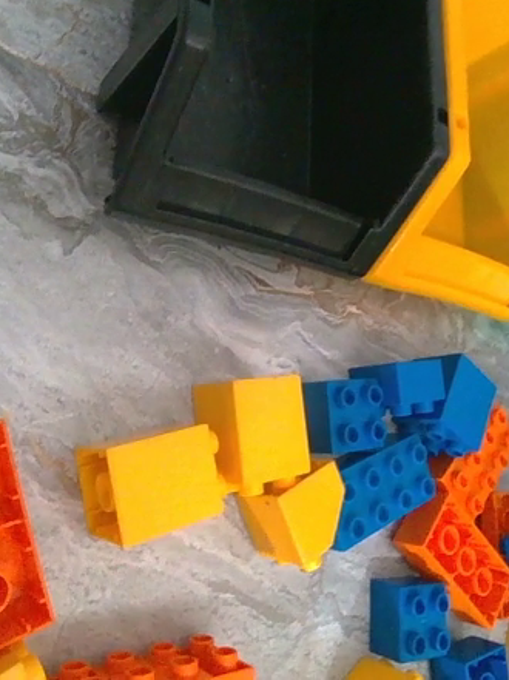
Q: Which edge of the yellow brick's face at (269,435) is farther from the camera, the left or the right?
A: right
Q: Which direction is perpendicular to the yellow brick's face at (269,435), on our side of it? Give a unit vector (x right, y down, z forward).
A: (0.56, -0.13, -0.82)
